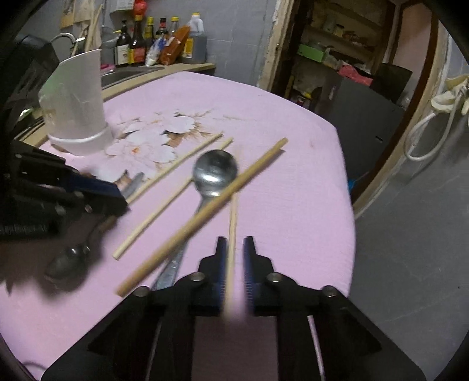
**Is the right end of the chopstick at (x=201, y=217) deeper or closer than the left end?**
Deeper

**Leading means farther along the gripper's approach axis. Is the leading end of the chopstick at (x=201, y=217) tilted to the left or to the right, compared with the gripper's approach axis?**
Right

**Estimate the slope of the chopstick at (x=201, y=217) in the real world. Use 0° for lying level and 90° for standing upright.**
1 degree

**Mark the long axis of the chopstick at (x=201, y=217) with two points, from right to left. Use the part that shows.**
(x=287, y=139) and (x=117, y=294)

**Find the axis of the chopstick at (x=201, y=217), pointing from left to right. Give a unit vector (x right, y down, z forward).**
[0.60, -0.55, 0.58]

